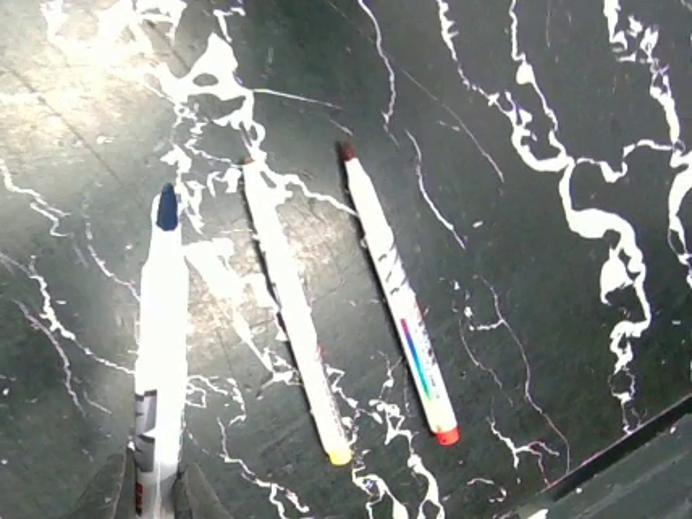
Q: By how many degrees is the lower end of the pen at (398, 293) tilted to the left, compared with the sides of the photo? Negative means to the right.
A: -19
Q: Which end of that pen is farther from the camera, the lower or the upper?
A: The lower end
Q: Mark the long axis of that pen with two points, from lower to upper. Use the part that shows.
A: (451, 444) and (344, 142)
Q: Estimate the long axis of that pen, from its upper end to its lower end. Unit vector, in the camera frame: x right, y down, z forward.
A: [0.35, 0.90, 0.24]
